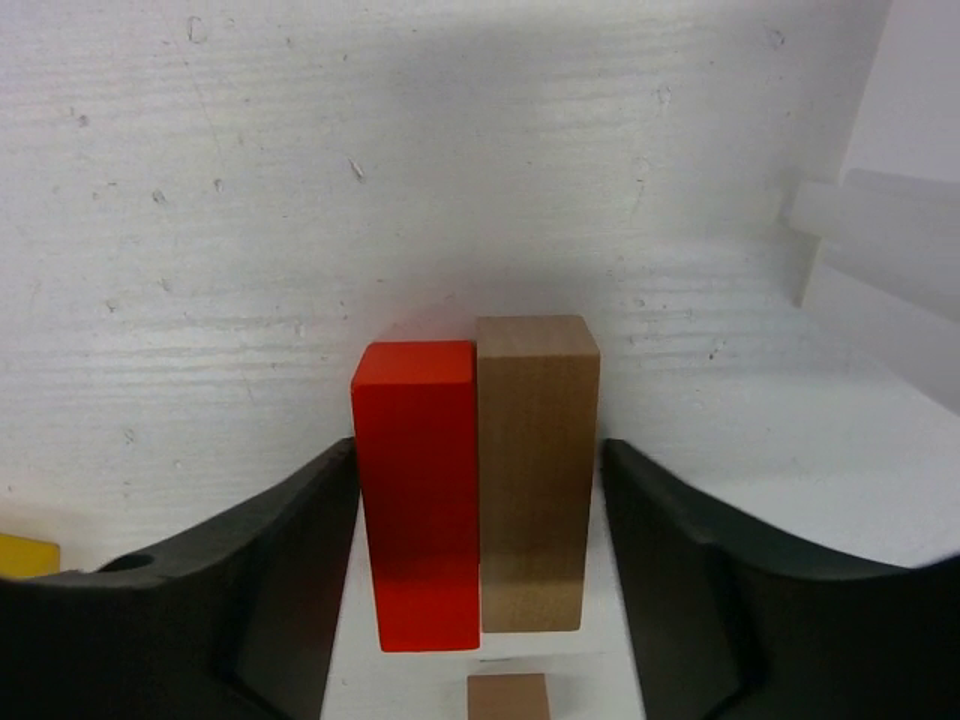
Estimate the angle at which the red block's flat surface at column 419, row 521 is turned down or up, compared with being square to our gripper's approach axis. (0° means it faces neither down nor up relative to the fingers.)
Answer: 28 degrees up
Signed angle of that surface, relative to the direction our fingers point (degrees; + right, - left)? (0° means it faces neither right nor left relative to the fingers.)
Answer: 2
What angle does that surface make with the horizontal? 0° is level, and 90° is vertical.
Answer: 1 degree
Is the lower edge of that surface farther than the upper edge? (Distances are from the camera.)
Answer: yes
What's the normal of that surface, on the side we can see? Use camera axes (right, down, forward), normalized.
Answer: x=0.02, y=0.36, z=-0.93
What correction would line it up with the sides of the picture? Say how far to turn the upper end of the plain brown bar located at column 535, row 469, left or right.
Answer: turn it 2 degrees left
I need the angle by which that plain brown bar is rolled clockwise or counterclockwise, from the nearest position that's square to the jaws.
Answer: 0 degrees
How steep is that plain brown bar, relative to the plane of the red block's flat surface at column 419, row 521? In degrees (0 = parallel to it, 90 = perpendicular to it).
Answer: 0 degrees
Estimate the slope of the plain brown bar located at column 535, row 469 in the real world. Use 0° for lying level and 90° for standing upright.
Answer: 1 degree
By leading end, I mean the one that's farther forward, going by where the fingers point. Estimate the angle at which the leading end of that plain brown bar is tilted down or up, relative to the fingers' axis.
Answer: 62 degrees up
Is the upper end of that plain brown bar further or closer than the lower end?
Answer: closer
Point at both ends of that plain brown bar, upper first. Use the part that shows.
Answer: column 541, row 316 and column 530, row 634
